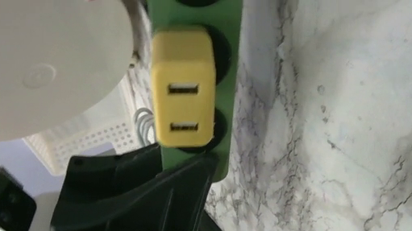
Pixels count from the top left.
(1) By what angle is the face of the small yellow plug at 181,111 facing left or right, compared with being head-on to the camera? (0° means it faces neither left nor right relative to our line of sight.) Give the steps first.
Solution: Normal (right, down, forward): (0.07, 0.51, -0.86)
Result: right by 1 deg
